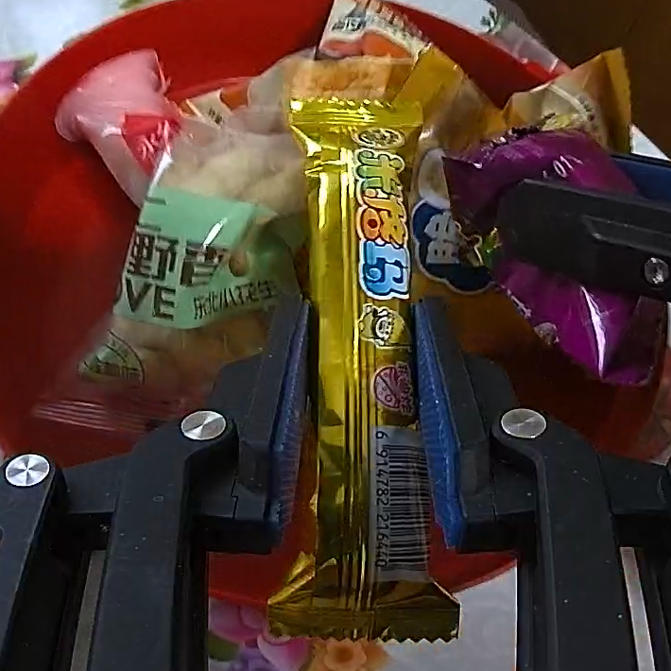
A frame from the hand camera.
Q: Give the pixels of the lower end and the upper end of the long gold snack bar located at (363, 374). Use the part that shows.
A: (372, 643) and (354, 99)
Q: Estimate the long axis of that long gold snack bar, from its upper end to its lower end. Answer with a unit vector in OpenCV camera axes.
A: (0.01, 0.96, -0.29)
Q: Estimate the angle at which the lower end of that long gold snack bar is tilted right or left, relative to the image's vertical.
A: 2 deg right
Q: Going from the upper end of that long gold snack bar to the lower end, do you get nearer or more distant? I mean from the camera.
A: nearer
